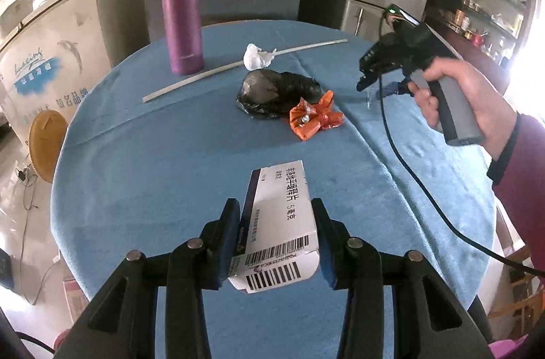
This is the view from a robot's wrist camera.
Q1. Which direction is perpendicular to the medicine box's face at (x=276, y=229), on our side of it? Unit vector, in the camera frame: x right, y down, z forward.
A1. x=-0.26, y=-0.84, z=-0.47

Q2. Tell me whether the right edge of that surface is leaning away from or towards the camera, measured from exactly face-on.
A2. Towards.

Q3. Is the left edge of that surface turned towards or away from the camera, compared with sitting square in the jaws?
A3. Away.

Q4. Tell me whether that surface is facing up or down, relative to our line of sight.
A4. Up.

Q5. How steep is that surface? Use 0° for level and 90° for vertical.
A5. 34°.

